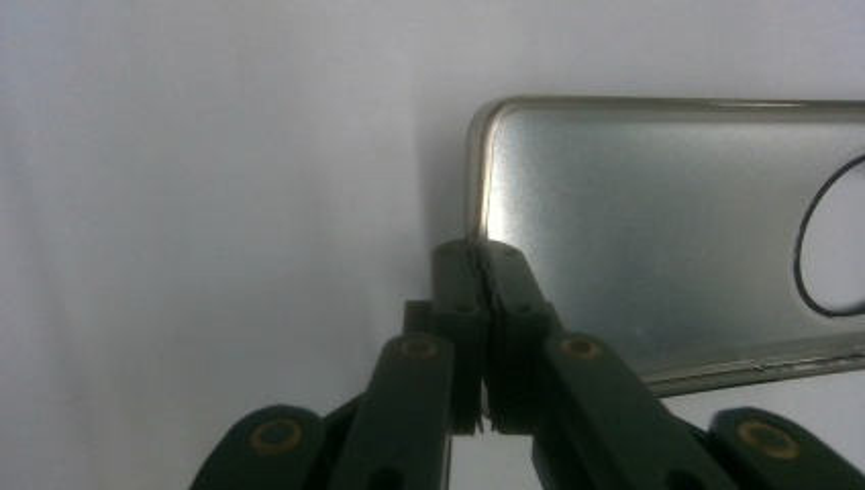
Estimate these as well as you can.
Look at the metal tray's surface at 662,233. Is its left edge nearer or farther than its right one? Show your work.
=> Normal (right, down, forward): (0.10, 0.18, -0.98)
Result: Nearer.
